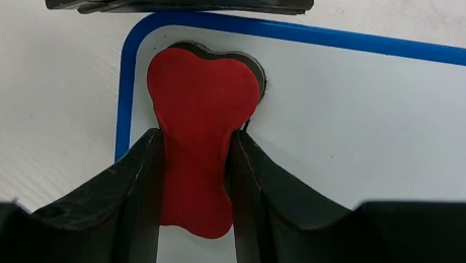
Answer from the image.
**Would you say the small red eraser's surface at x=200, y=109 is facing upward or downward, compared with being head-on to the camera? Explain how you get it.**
Normal (right, down, forward): [-0.11, 0.32, -0.94]
Result: Downward.

